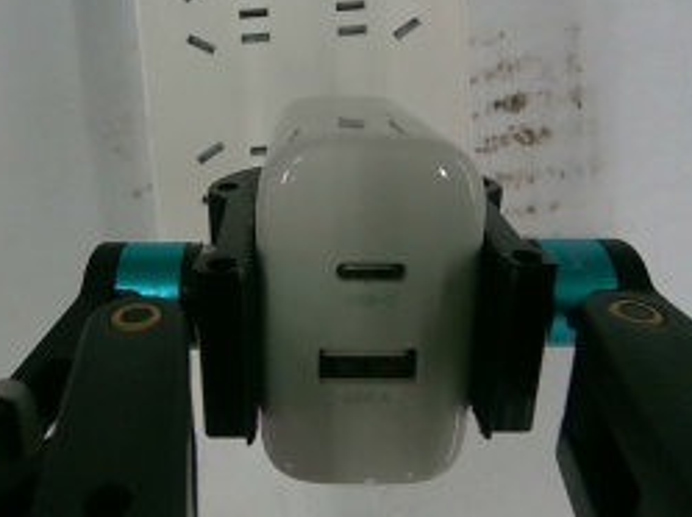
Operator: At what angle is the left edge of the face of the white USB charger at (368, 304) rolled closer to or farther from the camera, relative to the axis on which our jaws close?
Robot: 0°
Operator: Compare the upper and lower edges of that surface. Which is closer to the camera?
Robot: Upper
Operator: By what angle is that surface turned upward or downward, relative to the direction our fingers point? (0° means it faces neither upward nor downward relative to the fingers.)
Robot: Up by 6°
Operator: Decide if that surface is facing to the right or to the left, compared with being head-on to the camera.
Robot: Right
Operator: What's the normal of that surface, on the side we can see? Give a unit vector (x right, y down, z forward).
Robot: [0.10, 0.33, -0.94]
